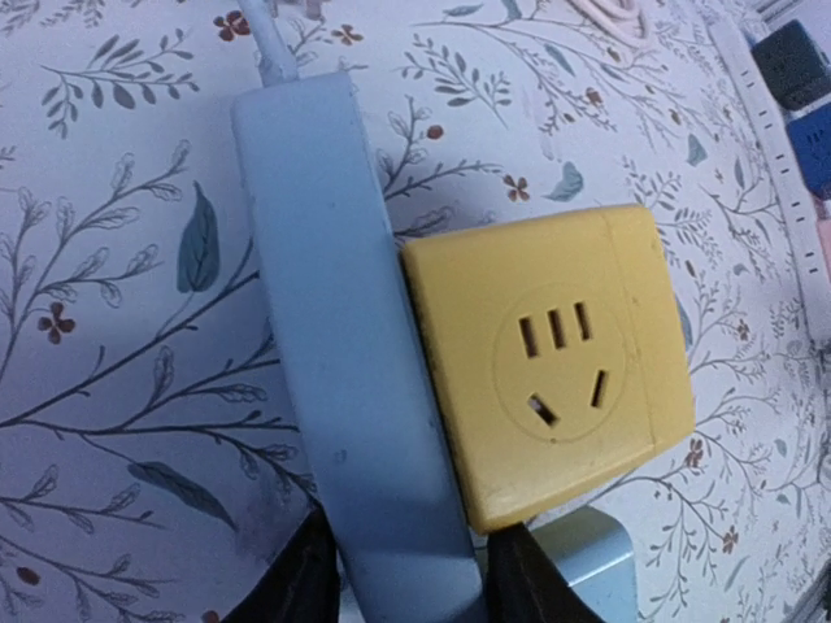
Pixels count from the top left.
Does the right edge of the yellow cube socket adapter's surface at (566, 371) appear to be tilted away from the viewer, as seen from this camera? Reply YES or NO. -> YES
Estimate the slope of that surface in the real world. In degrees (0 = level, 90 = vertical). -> 10°.
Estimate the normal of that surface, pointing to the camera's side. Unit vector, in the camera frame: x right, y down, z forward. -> [0.20, -0.10, -0.97]
